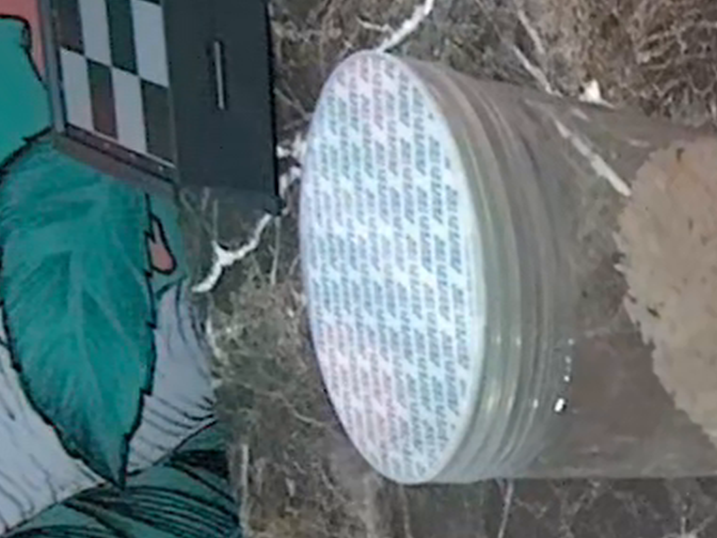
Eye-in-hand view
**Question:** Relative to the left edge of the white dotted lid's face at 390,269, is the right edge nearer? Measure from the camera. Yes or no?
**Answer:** Yes.

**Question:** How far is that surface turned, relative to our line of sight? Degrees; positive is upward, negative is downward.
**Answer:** 2

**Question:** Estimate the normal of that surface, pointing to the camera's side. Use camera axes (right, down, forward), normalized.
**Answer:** (-0.93, -0.01, -0.37)

